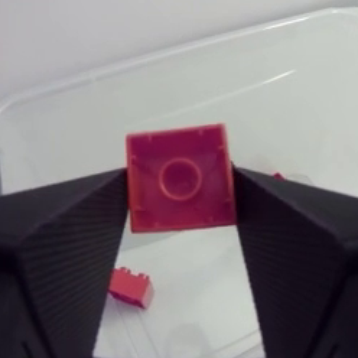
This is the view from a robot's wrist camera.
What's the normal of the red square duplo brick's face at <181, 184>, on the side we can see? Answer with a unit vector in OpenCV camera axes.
x=0.00, y=0.04, z=-1.00
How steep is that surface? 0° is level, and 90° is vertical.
38 degrees
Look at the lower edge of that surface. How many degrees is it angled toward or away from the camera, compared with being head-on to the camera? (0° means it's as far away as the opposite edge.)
3 degrees away
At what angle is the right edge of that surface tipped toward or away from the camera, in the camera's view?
1 degree away
